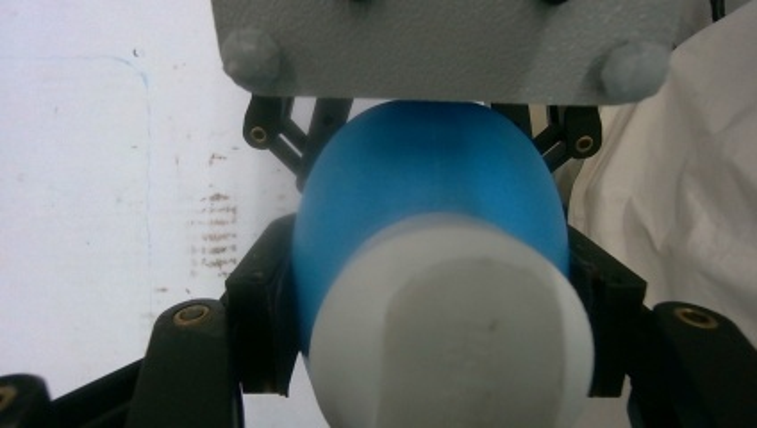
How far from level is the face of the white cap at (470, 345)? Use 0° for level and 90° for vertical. 2 degrees.
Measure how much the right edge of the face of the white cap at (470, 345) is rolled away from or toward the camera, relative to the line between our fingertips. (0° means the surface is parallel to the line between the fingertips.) Away from the camera by 1 degree.
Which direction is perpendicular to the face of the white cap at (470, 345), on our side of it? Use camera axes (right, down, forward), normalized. x=0.02, y=0.06, z=-1.00
